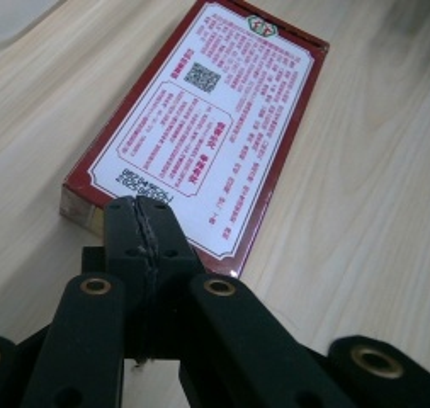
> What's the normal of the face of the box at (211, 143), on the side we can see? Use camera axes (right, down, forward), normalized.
x=0.43, y=-0.37, z=-0.82
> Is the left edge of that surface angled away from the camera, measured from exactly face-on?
no
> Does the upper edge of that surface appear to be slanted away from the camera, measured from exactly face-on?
yes
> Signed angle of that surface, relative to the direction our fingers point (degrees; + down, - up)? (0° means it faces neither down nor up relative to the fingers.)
-40
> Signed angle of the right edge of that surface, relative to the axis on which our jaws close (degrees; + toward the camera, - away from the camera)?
-10
